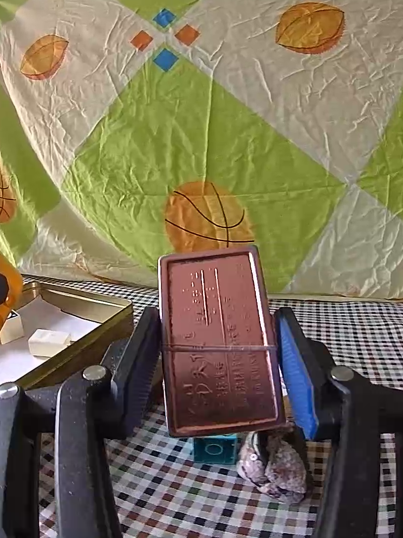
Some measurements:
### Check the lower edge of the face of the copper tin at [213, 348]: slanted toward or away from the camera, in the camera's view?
toward

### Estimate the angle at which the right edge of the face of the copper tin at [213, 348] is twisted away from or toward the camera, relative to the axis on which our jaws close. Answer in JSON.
{"direction": "toward", "degrees": 3}

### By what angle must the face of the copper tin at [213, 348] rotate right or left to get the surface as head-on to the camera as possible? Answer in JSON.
{"turn": "right", "degrees": 3}

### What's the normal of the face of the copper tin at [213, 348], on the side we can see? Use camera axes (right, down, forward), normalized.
[-0.09, -0.42, -0.90]

